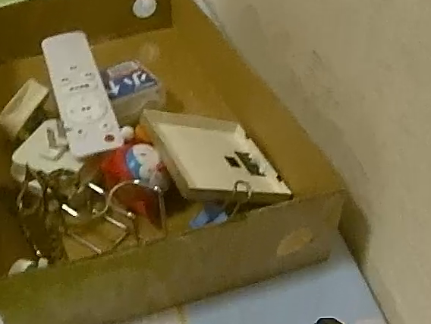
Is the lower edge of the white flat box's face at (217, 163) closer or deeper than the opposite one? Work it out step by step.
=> Normal (right, down, forward): x=0.42, y=-0.75, z=-0.51
Result: closer
